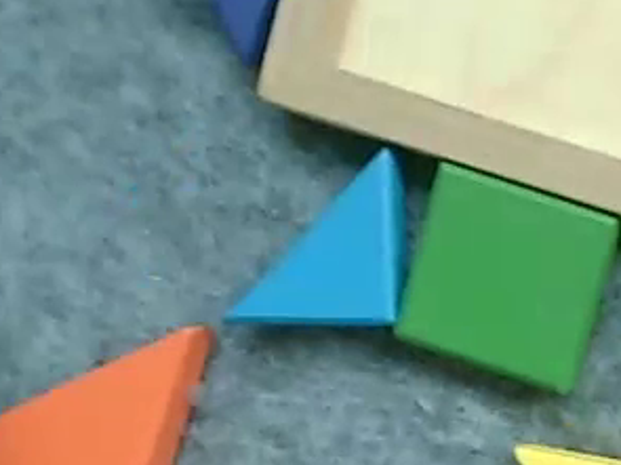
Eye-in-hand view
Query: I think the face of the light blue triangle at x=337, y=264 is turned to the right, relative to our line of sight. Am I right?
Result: no
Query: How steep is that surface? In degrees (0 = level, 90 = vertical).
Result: 3°
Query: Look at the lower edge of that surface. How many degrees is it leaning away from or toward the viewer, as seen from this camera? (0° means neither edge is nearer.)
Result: 6° toward
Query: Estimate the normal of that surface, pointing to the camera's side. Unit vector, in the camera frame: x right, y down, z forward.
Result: (-0.41, -0.12, -0.90)
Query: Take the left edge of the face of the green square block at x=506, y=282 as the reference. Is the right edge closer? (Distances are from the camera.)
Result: yes
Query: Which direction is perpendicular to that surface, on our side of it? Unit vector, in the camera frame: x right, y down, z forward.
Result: (-0.41, -0.06, -0.91)
